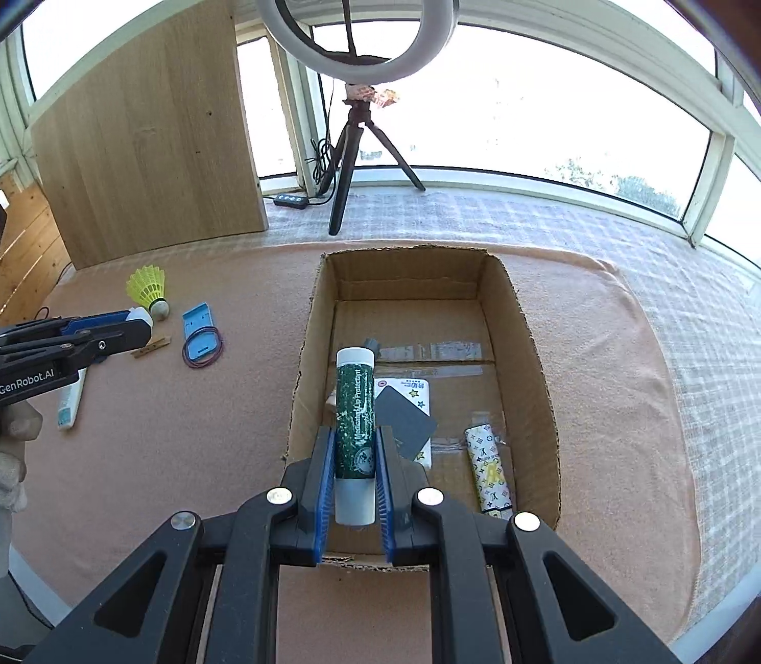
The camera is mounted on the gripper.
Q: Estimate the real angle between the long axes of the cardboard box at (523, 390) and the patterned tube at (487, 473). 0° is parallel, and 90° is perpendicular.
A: 10 degrees
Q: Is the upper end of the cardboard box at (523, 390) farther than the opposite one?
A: yep
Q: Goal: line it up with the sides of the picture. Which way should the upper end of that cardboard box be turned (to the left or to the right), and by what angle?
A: turn it right by 12 degrees
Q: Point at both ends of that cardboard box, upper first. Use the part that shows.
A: (485, 256) and (541, 529)
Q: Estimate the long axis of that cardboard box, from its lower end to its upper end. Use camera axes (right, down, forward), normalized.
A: x=0.00, y=-0.80, z=0.60
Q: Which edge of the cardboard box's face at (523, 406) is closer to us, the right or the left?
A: right
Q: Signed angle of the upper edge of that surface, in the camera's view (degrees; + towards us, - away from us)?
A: -4
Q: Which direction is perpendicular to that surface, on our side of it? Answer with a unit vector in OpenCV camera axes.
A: x=-0.99, y=-0.09, z=-0.10
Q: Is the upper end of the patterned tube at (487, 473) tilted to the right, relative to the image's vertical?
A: nope
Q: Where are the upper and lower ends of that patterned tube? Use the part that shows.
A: (475, 425) and (498, 520)
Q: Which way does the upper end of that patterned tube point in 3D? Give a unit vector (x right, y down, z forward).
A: x=-0.16, y=-0.78, z=0.60
